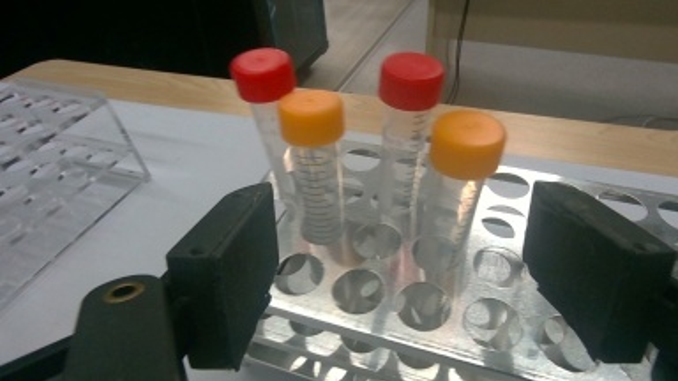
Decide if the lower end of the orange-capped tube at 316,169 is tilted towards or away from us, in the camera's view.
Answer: Away.
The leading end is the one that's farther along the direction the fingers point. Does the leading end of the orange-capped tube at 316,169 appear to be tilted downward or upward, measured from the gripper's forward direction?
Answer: Down.
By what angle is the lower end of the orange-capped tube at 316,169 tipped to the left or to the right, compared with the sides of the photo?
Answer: Right by 6 deg.
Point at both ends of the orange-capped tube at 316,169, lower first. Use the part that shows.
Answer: 325,244 and 308,91
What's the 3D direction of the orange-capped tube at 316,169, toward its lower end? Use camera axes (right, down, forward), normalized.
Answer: x=0.04, y=0.75, z=0.66
